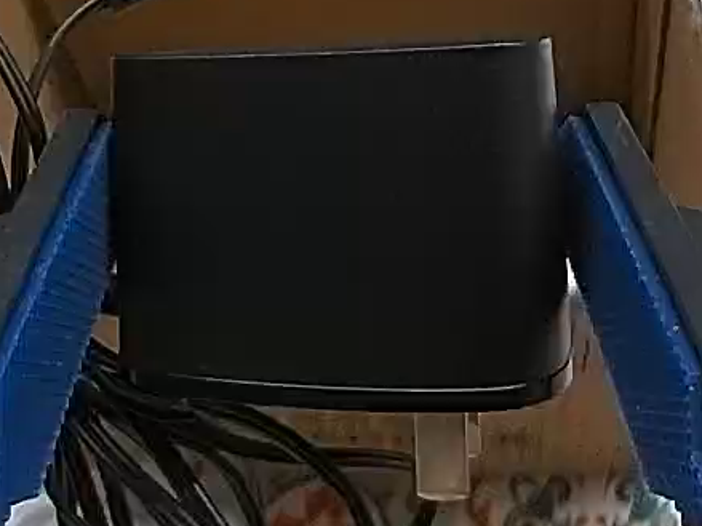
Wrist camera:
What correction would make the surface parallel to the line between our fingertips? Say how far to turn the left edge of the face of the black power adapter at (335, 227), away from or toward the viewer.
turn it toward the viewer by 11 degrees
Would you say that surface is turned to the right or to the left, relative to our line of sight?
left
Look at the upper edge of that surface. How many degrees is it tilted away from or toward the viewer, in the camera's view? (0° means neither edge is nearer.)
toward by 4 degrees
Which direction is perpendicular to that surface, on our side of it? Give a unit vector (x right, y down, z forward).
[-0.16, 0.10, -0.98]
